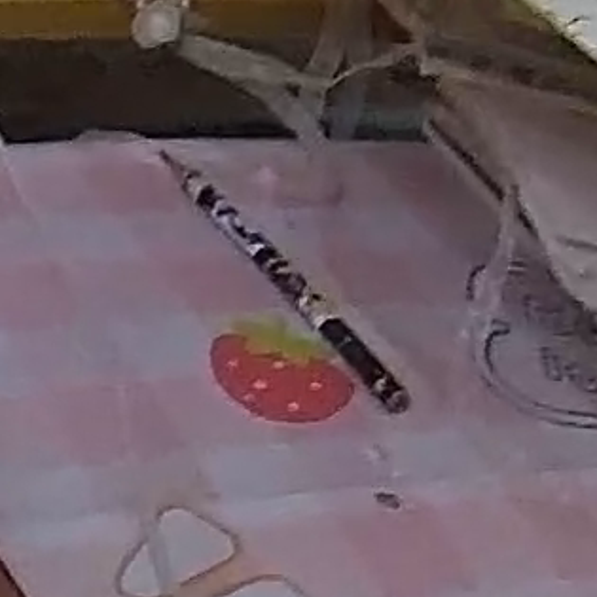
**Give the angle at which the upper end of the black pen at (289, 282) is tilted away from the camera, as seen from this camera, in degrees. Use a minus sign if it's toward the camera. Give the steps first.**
Ends: upper (166, 159); lower (405, 411)
Axis, lower to upper (right, down, forward): x=-0.52, y=-0.54, z=0.66
Result: 43

